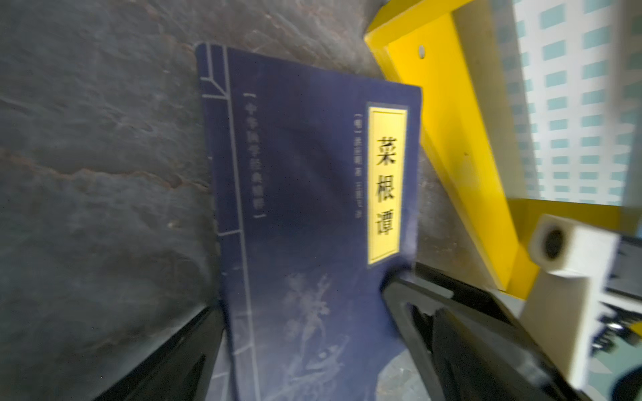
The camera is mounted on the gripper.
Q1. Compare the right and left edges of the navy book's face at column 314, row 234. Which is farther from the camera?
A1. right

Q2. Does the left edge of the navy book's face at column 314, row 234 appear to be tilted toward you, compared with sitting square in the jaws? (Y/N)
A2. Y

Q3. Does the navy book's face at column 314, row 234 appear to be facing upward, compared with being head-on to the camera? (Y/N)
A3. N

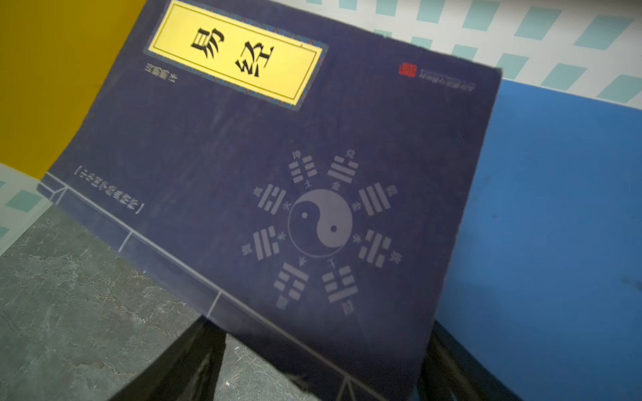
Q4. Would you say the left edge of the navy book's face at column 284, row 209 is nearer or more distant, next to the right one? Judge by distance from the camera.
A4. more distant

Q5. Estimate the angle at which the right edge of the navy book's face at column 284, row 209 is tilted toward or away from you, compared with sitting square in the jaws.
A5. toward by 10 deg

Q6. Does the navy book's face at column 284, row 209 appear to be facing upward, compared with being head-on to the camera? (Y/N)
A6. Y

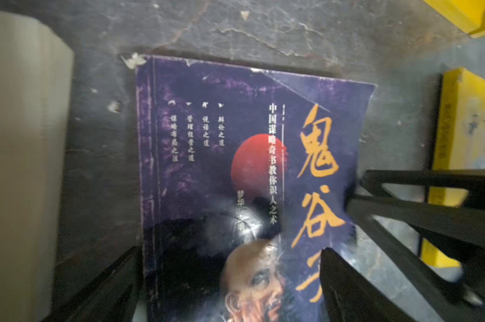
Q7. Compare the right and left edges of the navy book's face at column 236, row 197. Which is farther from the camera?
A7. right

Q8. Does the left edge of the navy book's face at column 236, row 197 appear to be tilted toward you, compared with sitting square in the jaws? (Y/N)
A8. Y

